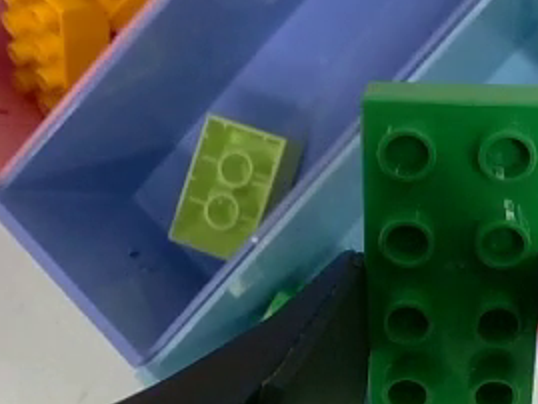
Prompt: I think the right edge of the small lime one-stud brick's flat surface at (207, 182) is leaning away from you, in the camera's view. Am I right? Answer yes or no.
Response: No.

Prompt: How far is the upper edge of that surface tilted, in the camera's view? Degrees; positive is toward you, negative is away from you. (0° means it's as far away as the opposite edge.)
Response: -1

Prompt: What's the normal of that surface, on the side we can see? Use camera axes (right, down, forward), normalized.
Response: (-0.34, 0.00, -0.94)

